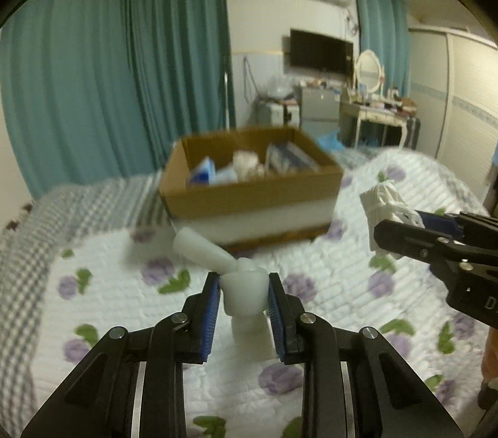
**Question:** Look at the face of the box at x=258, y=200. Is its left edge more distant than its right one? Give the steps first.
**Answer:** Normal (right, down, forward): [0.20, 0.63, -0.75]
Result: nope

